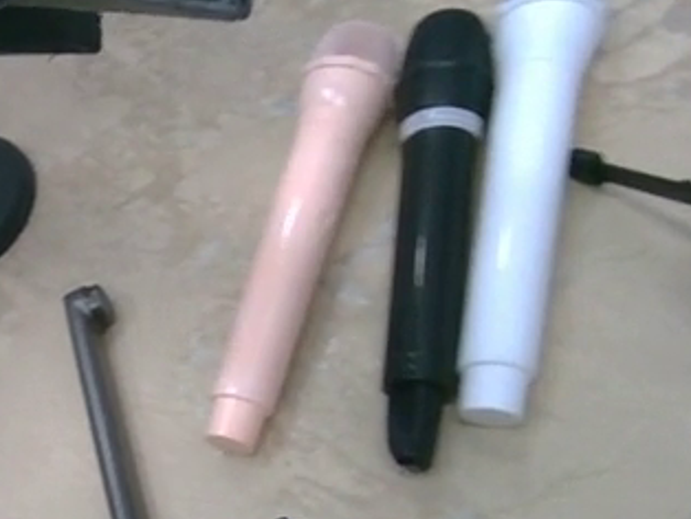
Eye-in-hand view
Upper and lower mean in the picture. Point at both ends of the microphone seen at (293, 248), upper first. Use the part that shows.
(369, 23) and (225, 451)
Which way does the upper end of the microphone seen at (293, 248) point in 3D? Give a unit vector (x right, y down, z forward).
[0.25, -0.87, 0.41]
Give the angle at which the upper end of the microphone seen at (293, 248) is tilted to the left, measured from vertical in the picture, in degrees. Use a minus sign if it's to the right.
-19
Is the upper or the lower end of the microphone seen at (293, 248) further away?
The upper end.
